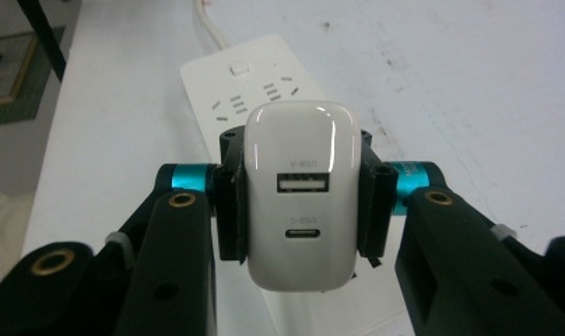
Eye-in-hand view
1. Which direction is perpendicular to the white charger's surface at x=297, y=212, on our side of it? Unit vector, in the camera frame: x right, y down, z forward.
[0.03, 0.11, -0.99]
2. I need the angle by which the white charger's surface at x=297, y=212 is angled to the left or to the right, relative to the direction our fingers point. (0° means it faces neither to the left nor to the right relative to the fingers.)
1° left.
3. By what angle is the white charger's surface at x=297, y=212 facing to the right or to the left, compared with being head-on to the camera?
5° right.
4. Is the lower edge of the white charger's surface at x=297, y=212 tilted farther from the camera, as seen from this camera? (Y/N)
Y
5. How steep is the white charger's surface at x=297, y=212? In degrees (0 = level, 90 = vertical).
37°.
